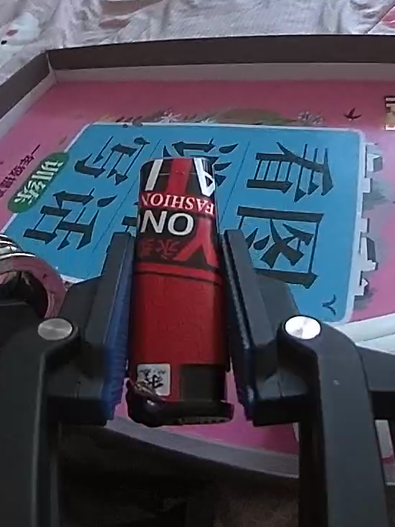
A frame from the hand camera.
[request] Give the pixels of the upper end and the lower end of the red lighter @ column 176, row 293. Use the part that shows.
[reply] column 177, row 158 and column 176, row 426
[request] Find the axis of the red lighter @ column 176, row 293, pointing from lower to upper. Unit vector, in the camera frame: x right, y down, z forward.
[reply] (-0.02, -0.88, 0.48)
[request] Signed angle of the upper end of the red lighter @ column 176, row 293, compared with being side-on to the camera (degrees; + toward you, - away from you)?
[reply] -28
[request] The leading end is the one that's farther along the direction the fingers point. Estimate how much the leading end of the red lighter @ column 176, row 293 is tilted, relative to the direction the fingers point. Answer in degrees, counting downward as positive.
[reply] -29
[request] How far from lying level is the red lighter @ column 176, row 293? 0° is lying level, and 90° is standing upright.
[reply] 8 degrees
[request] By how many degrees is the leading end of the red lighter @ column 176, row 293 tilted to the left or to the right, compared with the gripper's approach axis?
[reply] 0 degrees
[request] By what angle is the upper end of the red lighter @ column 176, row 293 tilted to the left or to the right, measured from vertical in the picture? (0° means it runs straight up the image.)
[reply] 0 degrees
